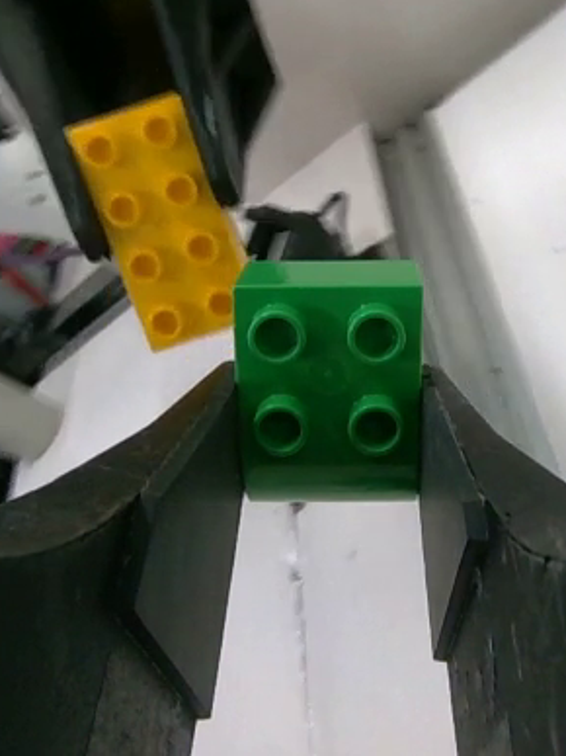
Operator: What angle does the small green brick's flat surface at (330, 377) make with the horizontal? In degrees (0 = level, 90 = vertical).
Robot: 63°
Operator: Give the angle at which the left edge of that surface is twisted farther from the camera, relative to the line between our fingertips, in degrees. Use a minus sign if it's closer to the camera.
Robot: 1
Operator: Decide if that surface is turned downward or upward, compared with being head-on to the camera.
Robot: down
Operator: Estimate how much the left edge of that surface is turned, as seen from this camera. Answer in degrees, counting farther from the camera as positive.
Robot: 4
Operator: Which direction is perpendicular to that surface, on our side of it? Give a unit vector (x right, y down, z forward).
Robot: [-0.12, 0.36, -0.93]
